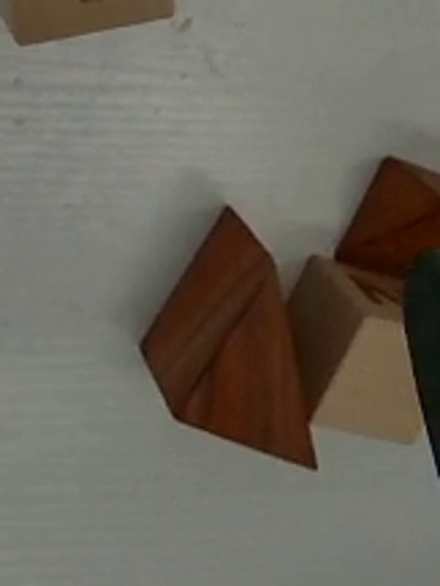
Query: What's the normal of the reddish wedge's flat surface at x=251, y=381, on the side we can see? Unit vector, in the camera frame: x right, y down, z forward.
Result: [0.32, 0.46, -0.83]
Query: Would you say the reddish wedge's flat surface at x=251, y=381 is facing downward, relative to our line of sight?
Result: Yes.
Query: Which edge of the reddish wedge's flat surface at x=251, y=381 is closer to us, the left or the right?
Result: Left.
